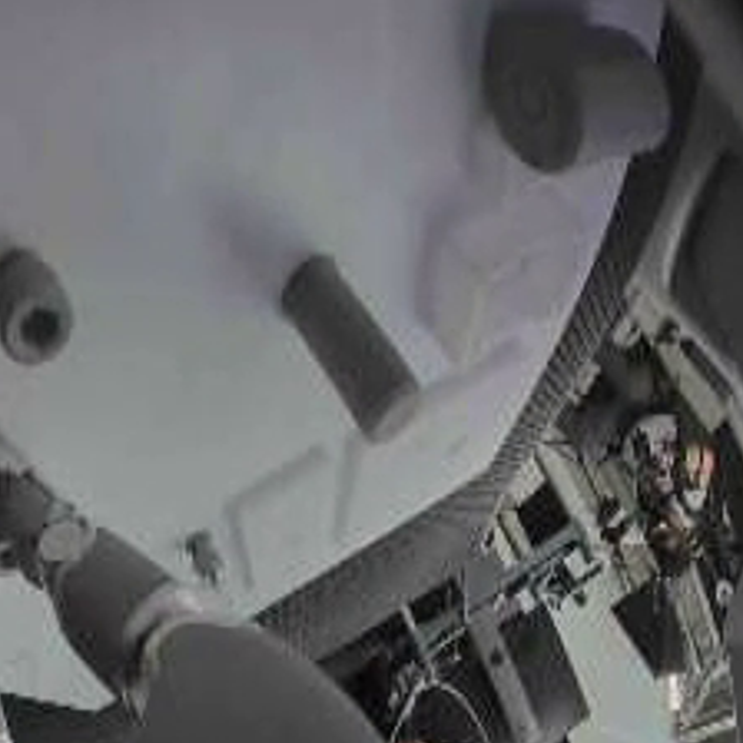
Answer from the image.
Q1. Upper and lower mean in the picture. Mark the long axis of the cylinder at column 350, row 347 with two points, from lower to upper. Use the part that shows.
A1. column 401, row 426 and column 295, row 274

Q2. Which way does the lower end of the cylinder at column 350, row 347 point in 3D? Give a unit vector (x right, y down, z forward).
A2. [0.59, 0.70, -0.40]

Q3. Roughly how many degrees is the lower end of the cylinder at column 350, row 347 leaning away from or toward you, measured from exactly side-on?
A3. Toward by 28°.

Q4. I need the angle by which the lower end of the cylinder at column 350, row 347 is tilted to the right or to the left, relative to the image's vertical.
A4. Right by 35°.

